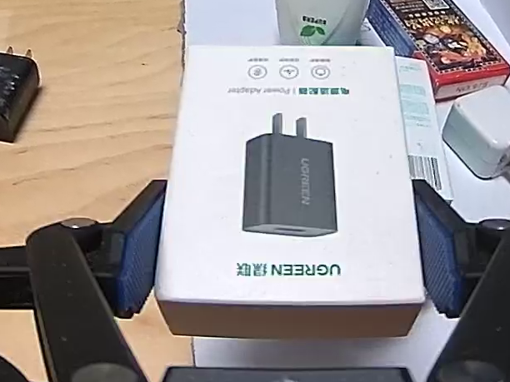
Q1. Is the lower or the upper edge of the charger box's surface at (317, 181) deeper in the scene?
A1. The upper edge.

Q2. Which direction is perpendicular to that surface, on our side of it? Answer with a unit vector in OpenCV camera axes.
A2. (-0.04, -0.52, -0.85)

